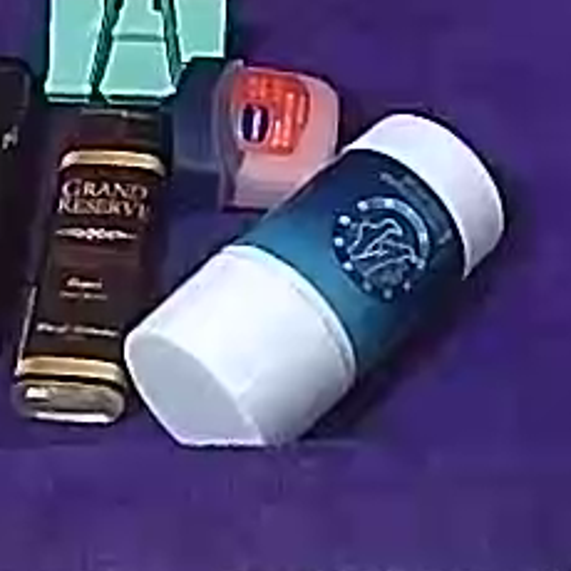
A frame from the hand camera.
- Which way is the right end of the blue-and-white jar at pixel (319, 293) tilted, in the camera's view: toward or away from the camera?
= Away.
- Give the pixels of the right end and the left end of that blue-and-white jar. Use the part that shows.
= (477, 156) and (163, 431)
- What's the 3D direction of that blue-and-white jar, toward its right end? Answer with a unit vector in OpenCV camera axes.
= x=0.68, y=-0.59, z=0.44
